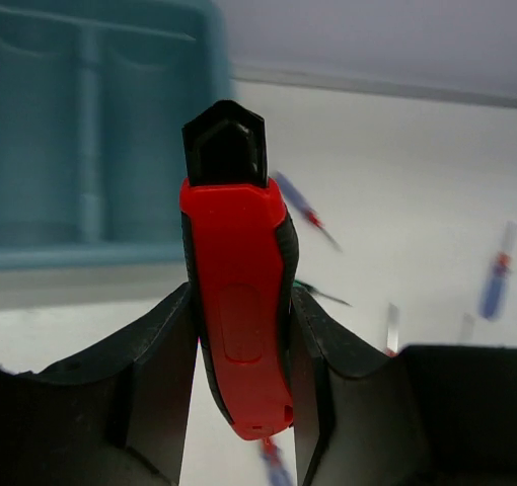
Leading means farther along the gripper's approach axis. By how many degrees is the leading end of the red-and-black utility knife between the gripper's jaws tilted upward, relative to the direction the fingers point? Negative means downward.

74

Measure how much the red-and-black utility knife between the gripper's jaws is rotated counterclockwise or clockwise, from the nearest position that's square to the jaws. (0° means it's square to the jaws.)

Counterclockwise by 2 degrees.

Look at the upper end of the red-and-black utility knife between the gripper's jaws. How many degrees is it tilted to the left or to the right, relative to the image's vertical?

To the left by 4 degrees.

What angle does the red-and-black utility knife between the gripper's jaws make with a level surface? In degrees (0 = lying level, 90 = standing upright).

47 degrees.

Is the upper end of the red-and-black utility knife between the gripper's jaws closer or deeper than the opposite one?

Closer.

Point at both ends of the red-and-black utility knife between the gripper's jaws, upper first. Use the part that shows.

(227, 100) and (253, 439)

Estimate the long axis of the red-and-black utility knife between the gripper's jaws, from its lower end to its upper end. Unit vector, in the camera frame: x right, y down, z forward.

(-0.03, -0.83, -0.55)

